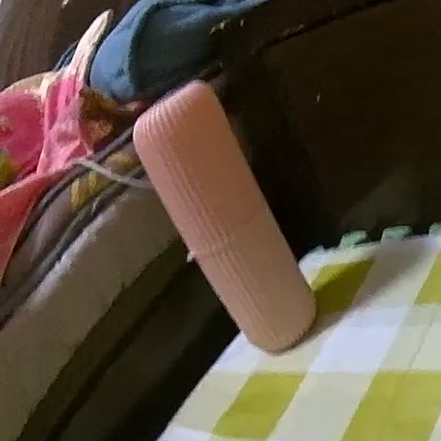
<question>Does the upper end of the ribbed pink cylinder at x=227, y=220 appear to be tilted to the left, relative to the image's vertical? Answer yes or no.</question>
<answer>Yes.</answer>
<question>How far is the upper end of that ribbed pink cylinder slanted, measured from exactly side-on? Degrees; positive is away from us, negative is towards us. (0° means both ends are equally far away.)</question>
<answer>-16</answer>
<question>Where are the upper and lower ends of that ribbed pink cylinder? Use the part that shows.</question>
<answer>x=172, y=93 and x=293, y=344</answer>
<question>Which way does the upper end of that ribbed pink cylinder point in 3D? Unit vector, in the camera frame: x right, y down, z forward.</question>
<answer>[-0.48, -0.84, -0.26]</answer>
